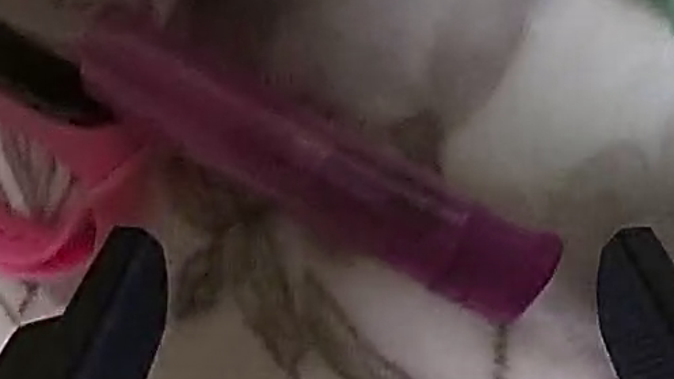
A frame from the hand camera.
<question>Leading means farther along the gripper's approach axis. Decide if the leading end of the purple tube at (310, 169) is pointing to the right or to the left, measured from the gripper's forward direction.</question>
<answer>to the left</answer>
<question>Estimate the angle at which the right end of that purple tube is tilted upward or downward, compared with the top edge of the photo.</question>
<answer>29 deg downward</answer>
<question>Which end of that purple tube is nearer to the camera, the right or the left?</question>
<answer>the right end</answer>
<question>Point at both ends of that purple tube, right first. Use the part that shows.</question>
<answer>(542, 293) and (82, 35)</answer>
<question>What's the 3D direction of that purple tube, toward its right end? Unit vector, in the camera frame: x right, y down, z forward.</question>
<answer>[0.87, 0.49, -0.11]</answer>
